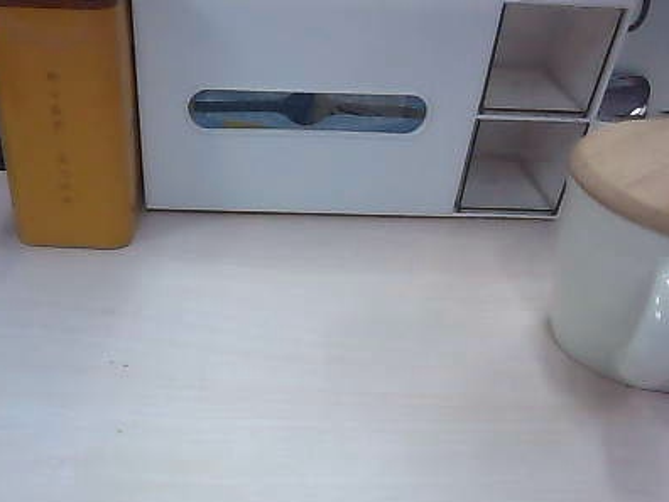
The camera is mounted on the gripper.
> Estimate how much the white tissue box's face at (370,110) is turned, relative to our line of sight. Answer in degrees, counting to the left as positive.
-10
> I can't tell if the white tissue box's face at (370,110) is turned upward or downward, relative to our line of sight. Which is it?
downward
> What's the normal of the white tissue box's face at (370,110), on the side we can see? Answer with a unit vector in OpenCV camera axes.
(0.12, 0.52, -0.85)
